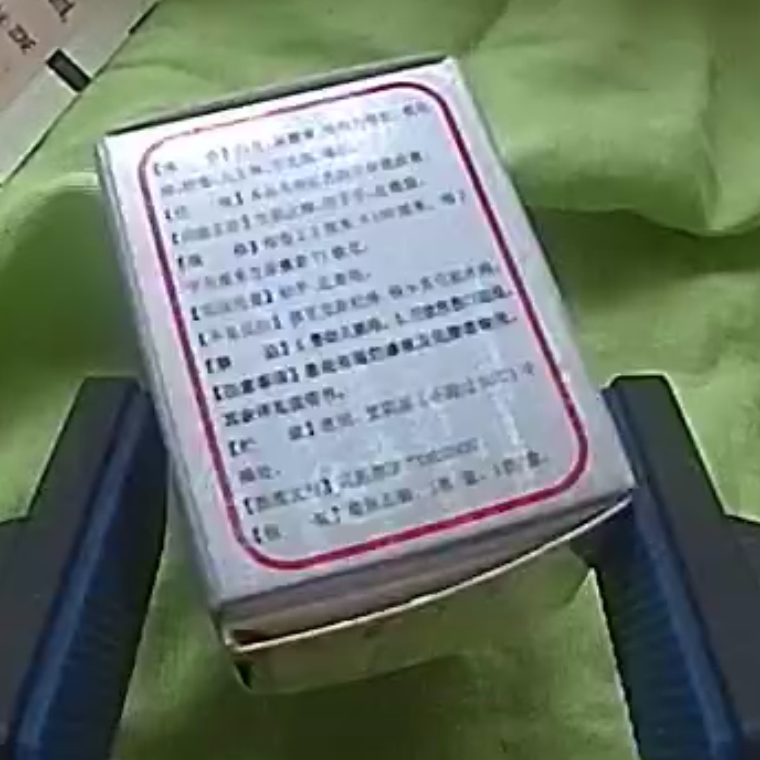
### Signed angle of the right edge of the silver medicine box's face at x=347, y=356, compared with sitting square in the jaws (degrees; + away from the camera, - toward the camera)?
4

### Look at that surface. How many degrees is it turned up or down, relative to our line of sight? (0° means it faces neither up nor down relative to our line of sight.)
up by 20°

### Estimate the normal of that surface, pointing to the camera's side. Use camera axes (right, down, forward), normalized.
[0.10, -0.32, -0.94]

